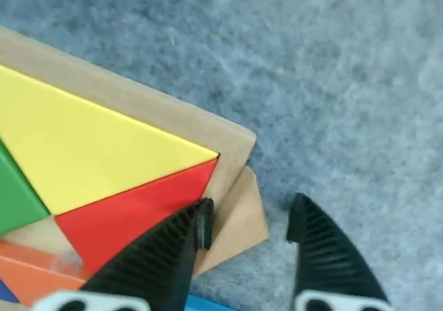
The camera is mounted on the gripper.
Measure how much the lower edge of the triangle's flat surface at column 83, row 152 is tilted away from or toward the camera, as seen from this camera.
away by 24°
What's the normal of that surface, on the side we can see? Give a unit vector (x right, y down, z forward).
[-0.04, 0.39, -0.92]
